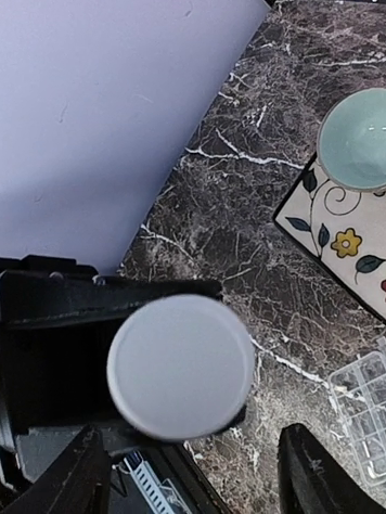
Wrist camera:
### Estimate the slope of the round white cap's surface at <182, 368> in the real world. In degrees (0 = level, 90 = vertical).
41°

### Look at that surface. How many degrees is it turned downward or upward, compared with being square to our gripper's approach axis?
38° up

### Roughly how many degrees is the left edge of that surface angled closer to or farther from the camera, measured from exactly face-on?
5° farther

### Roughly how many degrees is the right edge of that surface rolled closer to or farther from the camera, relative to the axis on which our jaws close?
3° closer

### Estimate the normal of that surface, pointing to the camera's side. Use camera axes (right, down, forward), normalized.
[-0.06, -0.21, -0.98]

